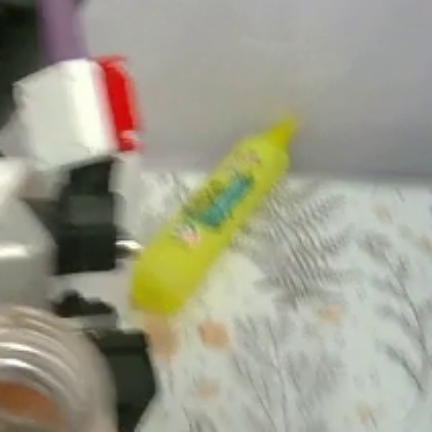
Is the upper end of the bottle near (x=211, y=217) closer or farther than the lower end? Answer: Farther.
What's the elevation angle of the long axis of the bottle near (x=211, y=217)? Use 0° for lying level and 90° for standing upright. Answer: 3°.
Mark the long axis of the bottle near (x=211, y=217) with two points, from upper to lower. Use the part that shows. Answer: (x=293, y=119) and (x=136, y=307)
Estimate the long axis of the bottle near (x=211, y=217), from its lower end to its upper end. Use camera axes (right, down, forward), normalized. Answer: [0.46, -0.58, 0.67]
